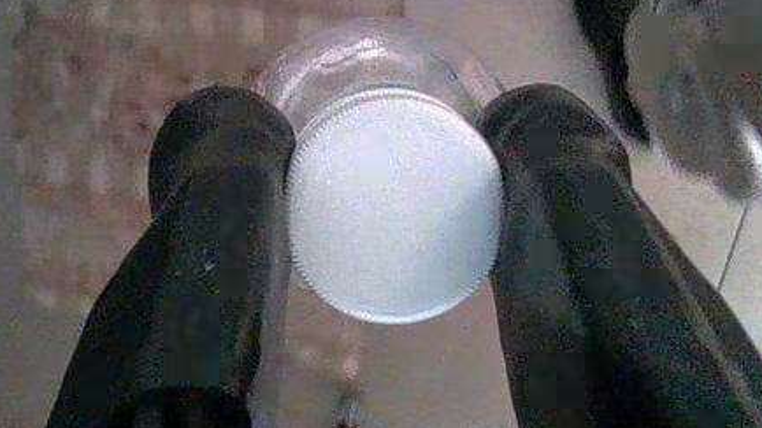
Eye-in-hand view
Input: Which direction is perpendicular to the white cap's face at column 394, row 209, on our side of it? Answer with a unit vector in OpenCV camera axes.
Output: [0.04, 0.29, -0.96]
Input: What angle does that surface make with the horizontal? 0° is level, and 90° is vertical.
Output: 14°
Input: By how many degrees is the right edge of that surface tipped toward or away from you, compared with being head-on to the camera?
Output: away by 4°
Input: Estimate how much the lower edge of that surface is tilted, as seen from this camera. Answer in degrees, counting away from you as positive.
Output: 16
